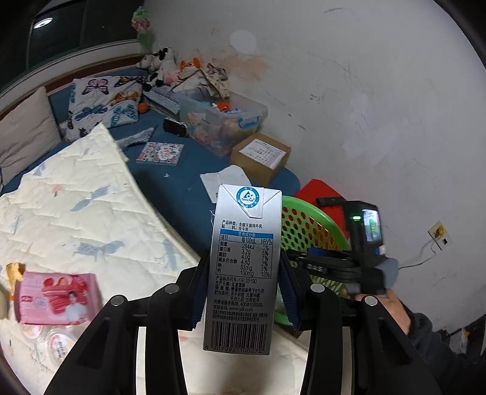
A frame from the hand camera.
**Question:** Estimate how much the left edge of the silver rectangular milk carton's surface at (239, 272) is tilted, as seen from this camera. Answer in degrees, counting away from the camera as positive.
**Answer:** -1

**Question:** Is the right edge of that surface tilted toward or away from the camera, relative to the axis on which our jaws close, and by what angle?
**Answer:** 1 degree away from the camera

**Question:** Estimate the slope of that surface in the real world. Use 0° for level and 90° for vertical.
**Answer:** 25 degrees

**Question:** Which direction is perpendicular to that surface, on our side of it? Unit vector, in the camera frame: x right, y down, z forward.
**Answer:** x=0.04, y=-0.36, z=-0.93

